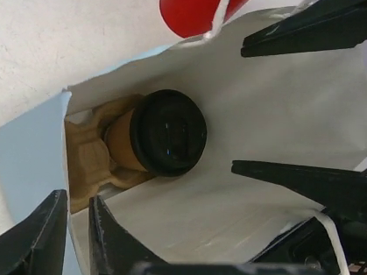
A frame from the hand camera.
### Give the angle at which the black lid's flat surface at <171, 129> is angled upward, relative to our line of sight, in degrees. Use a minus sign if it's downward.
15

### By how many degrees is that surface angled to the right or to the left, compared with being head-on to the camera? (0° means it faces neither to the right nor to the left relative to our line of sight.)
31° right

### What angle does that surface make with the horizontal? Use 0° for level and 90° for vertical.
5°

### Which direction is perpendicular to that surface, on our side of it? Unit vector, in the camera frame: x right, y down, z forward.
[0.54, -0.20, -0.82]

